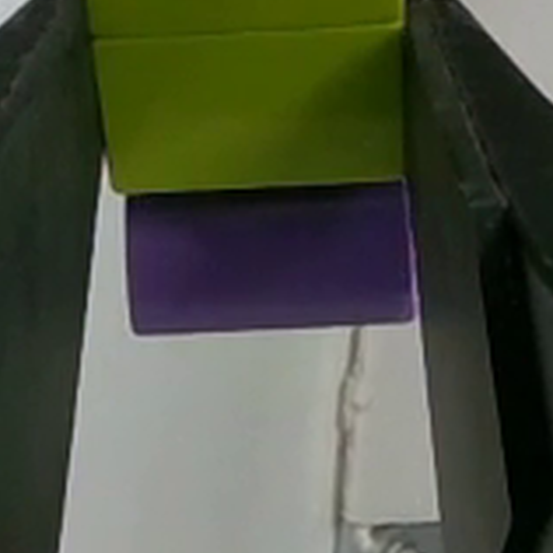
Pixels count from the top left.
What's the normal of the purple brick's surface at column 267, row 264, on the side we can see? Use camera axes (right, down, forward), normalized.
x=-0.04, y=0.53, z=-0.84
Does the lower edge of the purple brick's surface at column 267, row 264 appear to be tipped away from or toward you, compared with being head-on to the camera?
Away.
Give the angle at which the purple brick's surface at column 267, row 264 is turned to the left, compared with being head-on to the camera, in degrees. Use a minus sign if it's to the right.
3
